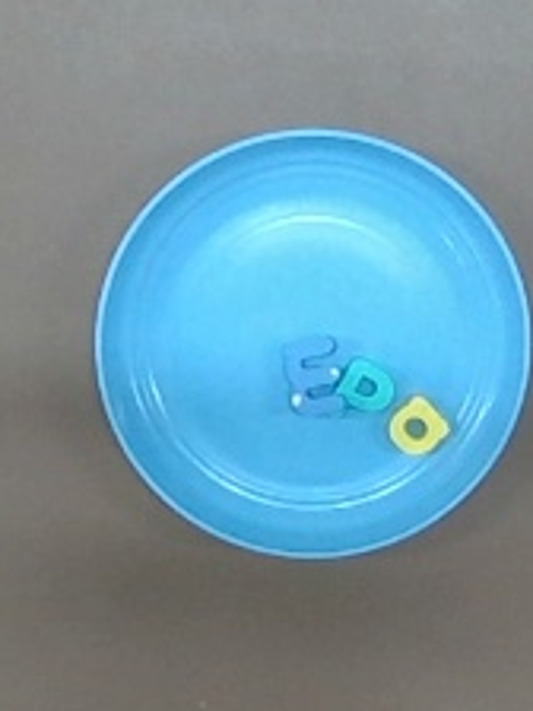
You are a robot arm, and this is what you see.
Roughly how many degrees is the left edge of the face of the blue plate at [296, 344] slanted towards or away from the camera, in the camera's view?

towards the camera by 1°

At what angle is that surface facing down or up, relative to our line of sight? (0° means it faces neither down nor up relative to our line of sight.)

down by 8°

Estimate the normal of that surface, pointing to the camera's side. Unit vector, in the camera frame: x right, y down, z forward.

(0.00, 0.15, -0.99)

